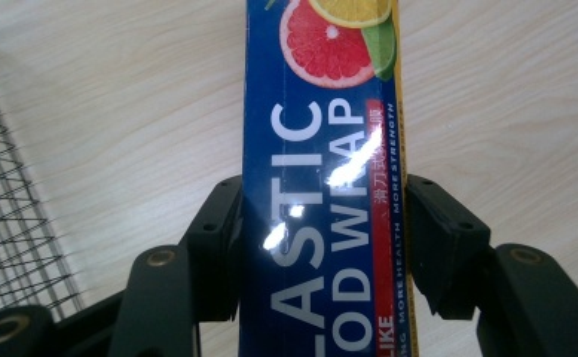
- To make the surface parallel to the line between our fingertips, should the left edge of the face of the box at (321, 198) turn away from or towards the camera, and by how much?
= Turn it towards the camera by 2 deg
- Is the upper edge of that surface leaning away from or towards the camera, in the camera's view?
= Away
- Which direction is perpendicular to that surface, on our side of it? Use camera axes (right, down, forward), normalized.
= x=-0.05, y=-0.21, z=-0.98
